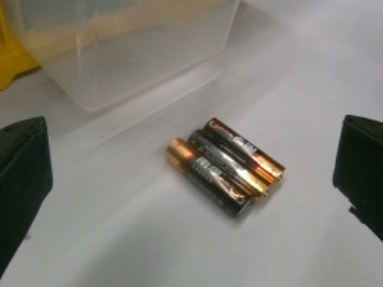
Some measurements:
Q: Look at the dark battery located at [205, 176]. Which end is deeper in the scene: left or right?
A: left
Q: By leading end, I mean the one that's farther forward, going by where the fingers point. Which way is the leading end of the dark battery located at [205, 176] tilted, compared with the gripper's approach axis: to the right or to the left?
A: left
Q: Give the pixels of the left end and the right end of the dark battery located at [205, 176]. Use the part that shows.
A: [169, 144] and [244, 210]
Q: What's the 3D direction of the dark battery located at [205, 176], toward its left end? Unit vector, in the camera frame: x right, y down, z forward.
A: [-0.73, -0.61, 0.32]
